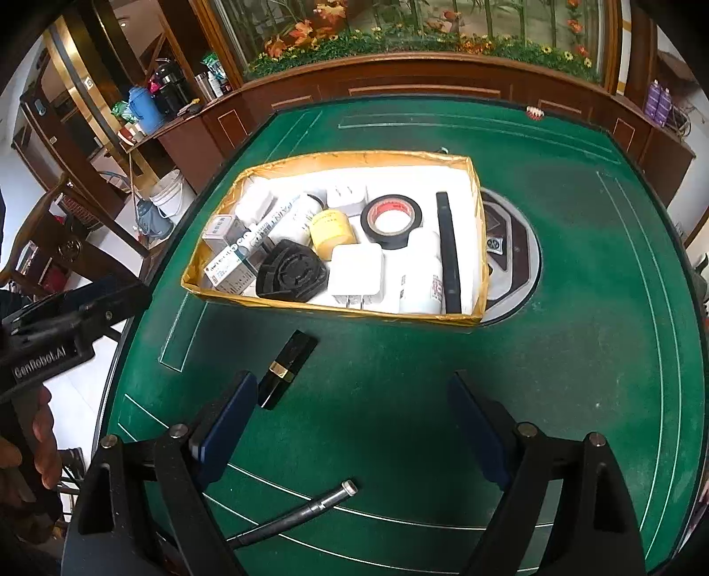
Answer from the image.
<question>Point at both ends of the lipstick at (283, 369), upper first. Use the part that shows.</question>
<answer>(307, 332) and (260, 406)</answer>
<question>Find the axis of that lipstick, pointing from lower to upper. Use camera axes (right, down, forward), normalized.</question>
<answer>[0.51, -0.79, 0.34]</answer>
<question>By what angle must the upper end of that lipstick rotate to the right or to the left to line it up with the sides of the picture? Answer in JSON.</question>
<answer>{"turn": "left", "degrees": 33}</answer>
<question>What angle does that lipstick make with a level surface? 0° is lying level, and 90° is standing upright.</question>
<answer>1°.</answer>
